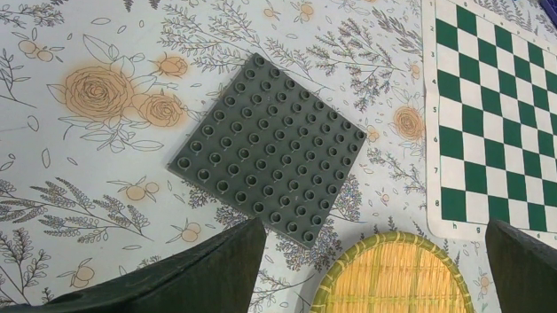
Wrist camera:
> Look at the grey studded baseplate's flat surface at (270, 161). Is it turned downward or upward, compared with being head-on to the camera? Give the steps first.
Normal (right, down, forward): (0.31, -0.27, -0.91)
Result: Upward.
